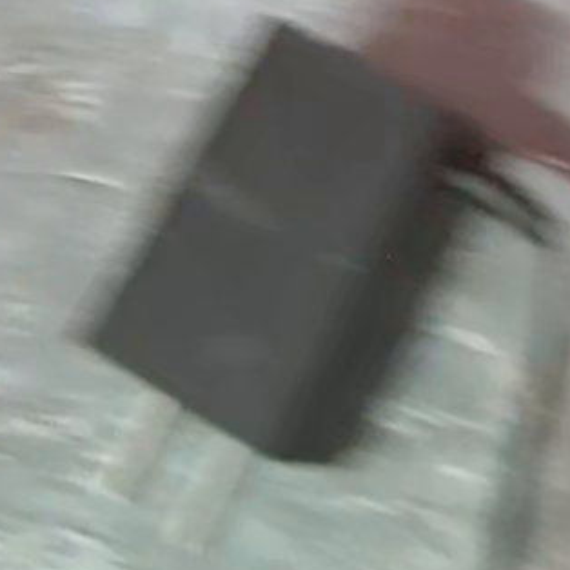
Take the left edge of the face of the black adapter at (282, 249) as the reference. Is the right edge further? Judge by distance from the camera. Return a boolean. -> false
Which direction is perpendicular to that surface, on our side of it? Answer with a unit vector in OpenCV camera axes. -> [-0.44, -0.18, -0.88]
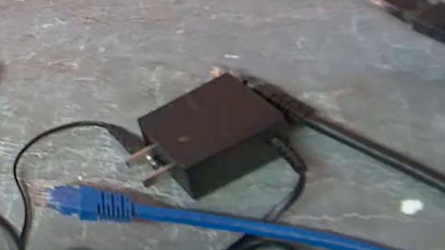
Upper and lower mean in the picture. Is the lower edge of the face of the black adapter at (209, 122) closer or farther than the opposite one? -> closer
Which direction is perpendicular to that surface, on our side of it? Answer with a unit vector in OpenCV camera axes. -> [-0.10, -0.61, -0.78]
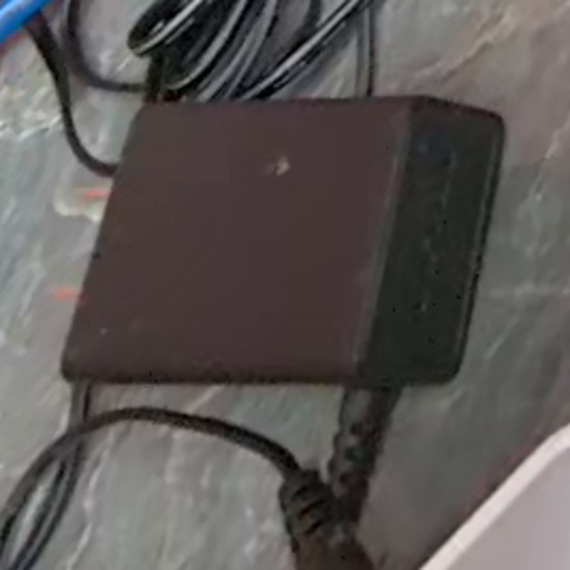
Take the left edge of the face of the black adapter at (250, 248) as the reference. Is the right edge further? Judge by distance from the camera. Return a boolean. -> false
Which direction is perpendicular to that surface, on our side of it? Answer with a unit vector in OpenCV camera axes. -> [-0.60, -0.12, -0.79]
